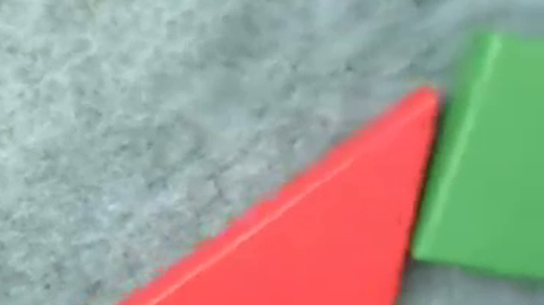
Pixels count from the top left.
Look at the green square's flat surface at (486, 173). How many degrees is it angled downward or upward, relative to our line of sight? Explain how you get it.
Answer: Normal (right, down, forward): [0.18, 0.20, -0.96]
Result: 15° down.
